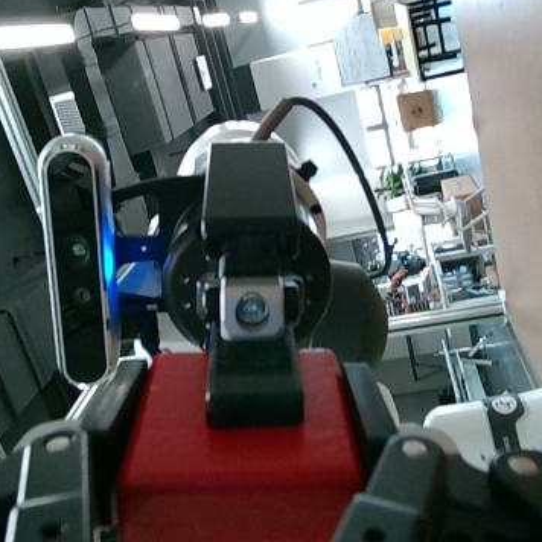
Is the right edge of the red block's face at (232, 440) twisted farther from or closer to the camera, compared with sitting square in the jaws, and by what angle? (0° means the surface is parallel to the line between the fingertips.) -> 1 degree farther
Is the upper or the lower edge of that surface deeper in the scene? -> upper
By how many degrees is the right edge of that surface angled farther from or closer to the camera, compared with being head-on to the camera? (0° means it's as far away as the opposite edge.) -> 3 degrees closer
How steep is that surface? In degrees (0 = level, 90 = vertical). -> 75 degrees
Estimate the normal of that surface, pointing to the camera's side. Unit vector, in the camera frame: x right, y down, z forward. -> (0.00, -0.87, -0.49)
